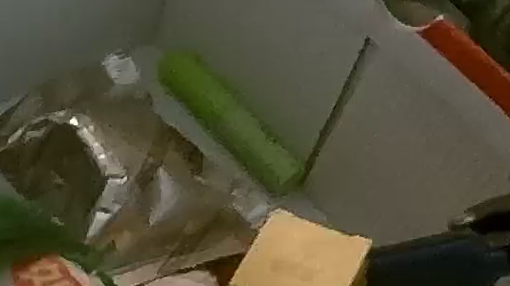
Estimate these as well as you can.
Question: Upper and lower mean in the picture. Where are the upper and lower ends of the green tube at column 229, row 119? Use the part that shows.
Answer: column 165, row 51 and column 290, row 189

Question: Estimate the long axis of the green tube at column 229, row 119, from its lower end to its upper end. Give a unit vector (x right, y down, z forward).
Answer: x=-0.63, y=-0.69, z=0.34

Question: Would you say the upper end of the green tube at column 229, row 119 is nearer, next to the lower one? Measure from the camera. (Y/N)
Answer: N

